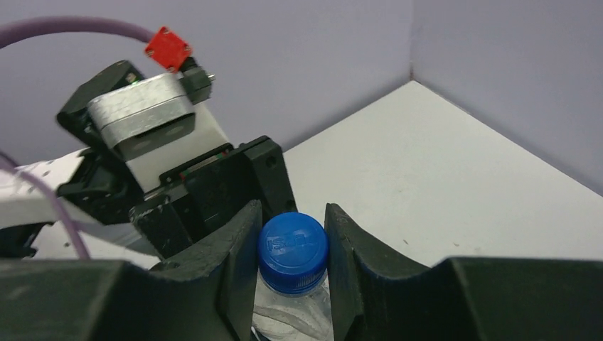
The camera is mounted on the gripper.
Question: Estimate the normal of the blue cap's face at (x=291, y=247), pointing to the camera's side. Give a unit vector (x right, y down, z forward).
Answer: x=-0.10, y=-0.60, z=-0.80

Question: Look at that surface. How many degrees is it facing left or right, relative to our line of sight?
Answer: 8° left

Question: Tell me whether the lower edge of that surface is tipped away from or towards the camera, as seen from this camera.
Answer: towards the camera

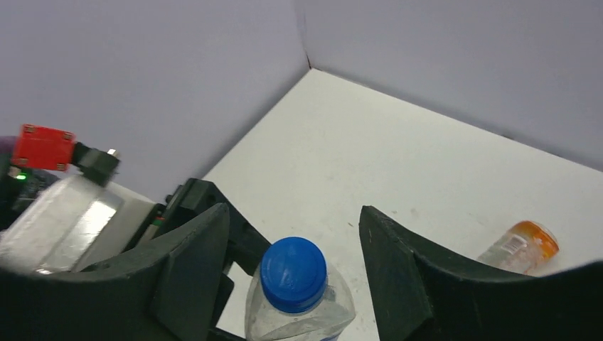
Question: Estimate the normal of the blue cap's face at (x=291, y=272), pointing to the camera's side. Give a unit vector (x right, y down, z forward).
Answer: x=-0.09, y=-0.46, z=-0.88

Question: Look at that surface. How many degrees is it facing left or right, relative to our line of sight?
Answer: 7° left

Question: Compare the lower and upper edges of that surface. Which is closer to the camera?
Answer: the lower edge

